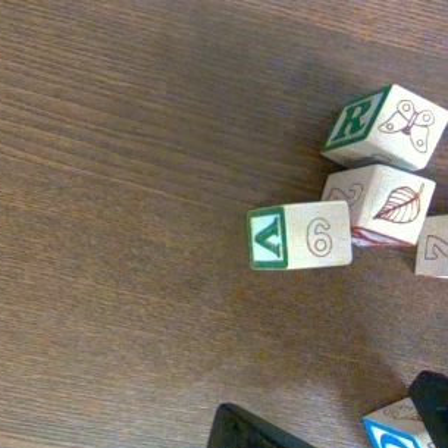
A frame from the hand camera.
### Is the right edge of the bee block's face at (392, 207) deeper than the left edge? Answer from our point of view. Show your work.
Normal (right, down, forward): [0.47, -0.08, -0.88]
Result: yep

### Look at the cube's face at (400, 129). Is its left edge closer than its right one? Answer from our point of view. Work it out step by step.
Normal (right, down, forward): [0.48, -0.08, -0.87]
Result: yep

